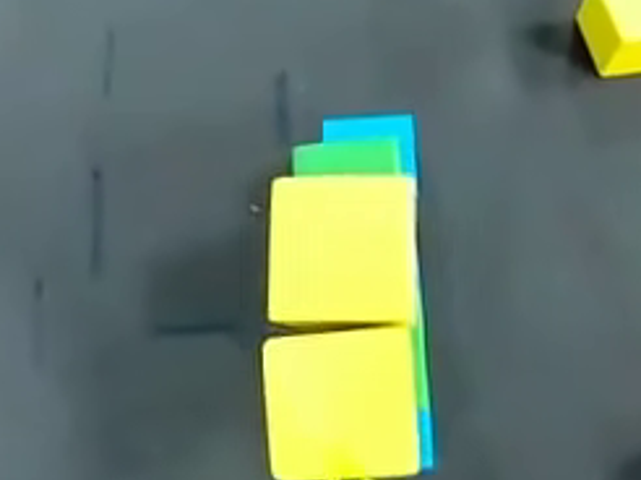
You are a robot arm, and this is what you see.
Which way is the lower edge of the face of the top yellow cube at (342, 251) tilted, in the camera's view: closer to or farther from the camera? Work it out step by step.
Normal (right, down, forward): (-0.13, -0.18, -0.97)
Result: Closer to the camera.

